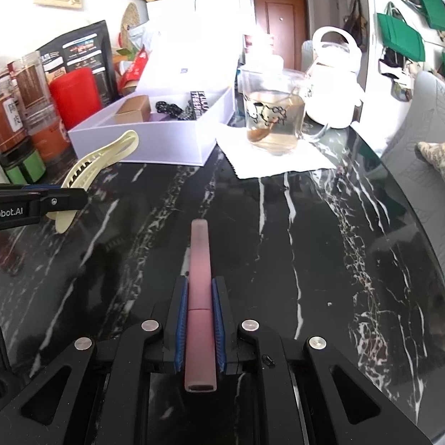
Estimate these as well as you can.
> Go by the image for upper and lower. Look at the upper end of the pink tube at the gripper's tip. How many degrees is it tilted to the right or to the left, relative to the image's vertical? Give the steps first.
Ends: upper 199,219; lower 201,392
Result: 1° to the left.
